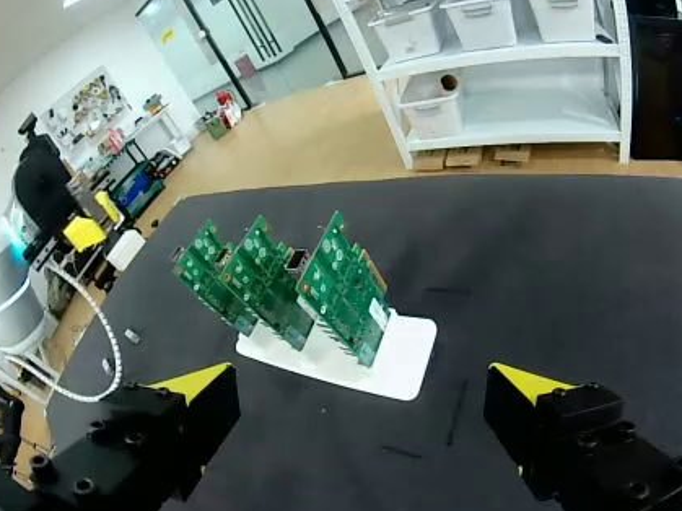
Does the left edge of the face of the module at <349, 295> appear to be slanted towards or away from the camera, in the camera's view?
Towards the camera
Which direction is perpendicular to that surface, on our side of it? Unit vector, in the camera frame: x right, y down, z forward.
[0.82, 0.05, -0.57]
